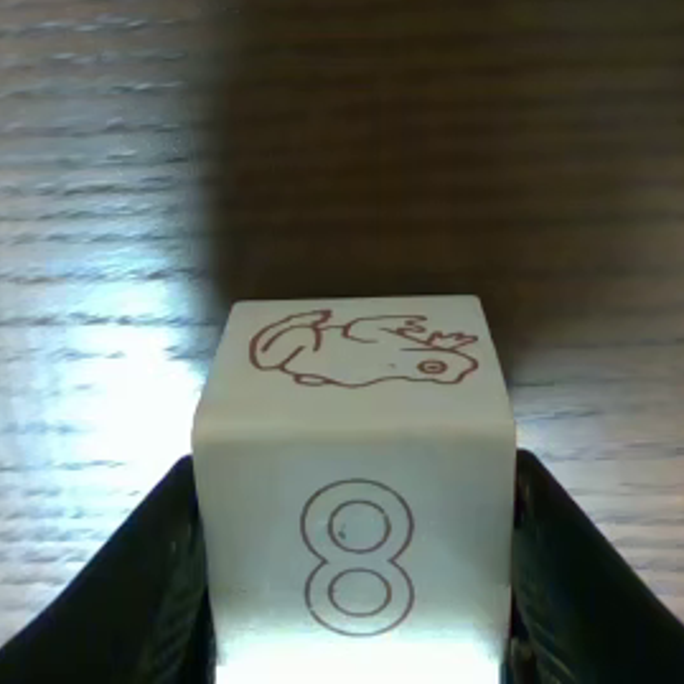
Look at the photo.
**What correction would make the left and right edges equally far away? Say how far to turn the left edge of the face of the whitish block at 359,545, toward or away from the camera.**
turn it away from the camera by 2 degrees

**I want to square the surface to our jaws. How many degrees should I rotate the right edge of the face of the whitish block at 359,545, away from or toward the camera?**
turn it toward the camera by 1 degree

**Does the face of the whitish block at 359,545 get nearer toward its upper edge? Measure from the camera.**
yep

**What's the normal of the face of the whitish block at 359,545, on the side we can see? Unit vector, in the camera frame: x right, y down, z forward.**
(0.01, 0.37, -0.93)

